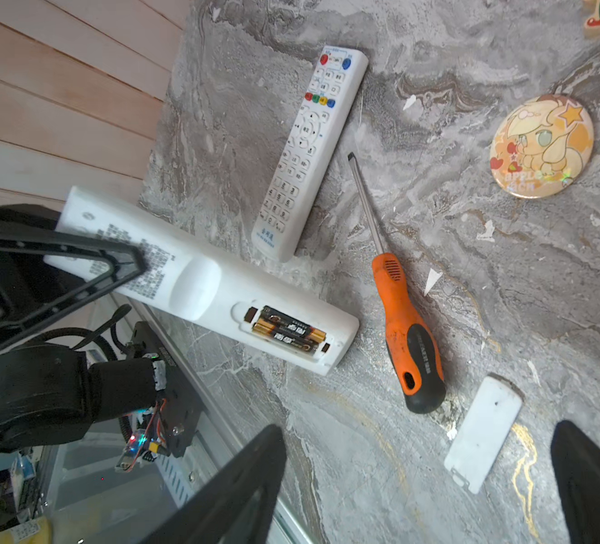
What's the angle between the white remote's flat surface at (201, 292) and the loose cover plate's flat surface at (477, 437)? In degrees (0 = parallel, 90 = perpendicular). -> 49°
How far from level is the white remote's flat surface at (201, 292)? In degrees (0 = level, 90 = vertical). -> 49°
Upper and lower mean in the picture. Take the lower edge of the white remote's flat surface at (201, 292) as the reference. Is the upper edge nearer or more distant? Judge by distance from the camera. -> nearer
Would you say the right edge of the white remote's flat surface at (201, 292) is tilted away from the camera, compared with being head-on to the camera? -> nope
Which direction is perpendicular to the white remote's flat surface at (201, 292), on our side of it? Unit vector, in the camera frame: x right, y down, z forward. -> (-0.10, 0.28, -0.95)
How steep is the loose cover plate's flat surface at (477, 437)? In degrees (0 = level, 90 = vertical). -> 6°
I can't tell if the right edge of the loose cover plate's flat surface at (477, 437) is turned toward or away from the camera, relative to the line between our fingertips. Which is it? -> toward the camera
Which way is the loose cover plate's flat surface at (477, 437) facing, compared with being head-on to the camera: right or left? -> left
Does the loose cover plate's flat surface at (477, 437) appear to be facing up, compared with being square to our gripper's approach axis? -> yep
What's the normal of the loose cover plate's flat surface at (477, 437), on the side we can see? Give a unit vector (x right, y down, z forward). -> (-0.80, 0.01, -0.60)
